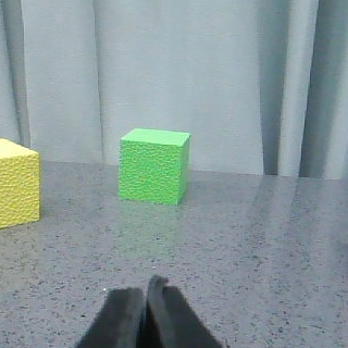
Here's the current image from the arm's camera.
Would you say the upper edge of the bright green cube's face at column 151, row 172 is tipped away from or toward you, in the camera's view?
toward me
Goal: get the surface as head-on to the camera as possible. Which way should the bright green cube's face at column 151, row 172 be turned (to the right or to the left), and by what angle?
turn it 13° to the right
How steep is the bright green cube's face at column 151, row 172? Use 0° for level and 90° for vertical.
89°
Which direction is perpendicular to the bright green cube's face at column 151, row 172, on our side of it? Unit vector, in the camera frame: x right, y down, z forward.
[-0.17, 0.26, -0.95]
